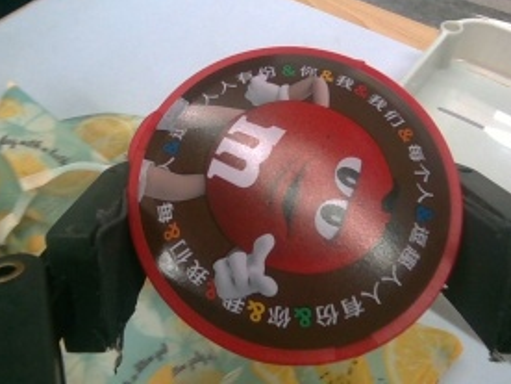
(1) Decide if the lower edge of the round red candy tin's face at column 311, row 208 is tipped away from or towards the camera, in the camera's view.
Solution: towards
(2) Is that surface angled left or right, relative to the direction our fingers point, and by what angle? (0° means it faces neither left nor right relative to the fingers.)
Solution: 3° left
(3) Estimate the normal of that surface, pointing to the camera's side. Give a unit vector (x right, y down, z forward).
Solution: [-0.02, -0.24, -0.97]
